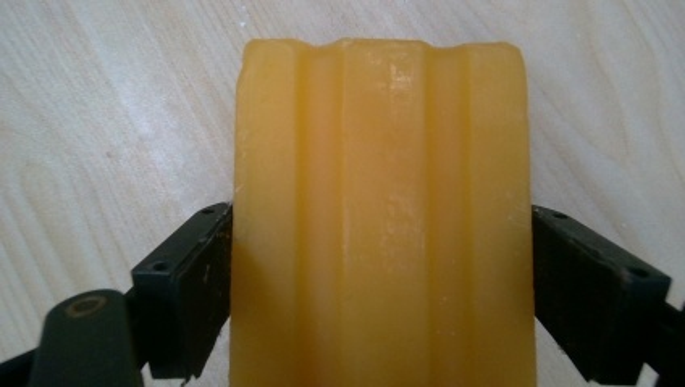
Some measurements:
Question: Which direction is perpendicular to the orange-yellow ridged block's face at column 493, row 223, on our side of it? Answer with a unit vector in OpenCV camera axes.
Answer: [-0.01, -0.05, -1.00]

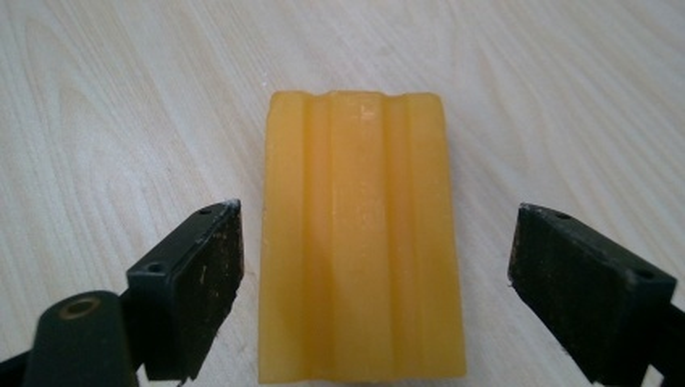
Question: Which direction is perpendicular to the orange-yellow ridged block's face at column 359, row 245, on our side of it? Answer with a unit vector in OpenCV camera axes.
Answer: [0.05, -0.21, -0.98]

